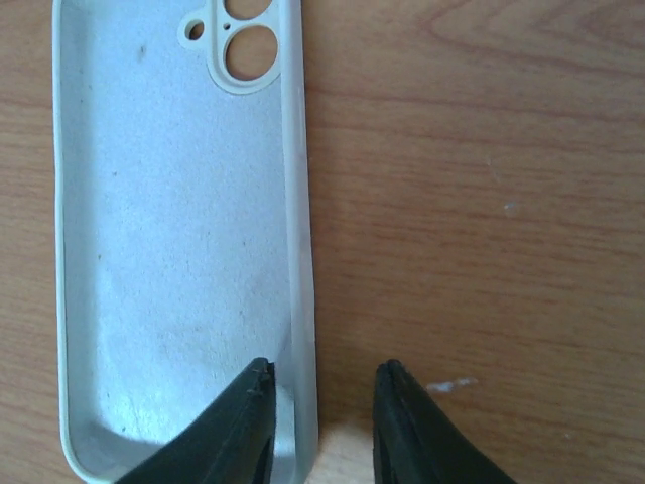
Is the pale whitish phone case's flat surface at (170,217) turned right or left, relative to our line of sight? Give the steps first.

Normal (right, down, forward): [-0.26, -0.01, -0.97]
Result: Left.

